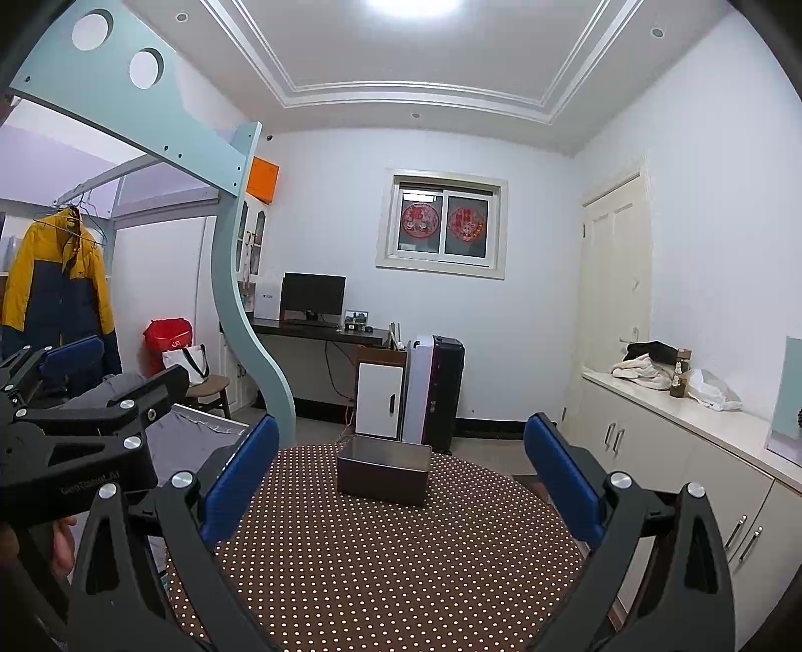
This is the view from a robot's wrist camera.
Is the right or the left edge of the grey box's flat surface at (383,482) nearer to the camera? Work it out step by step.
Normal (right, down, forward): [-0.14, 0.05, -0.99]
Result: Right.

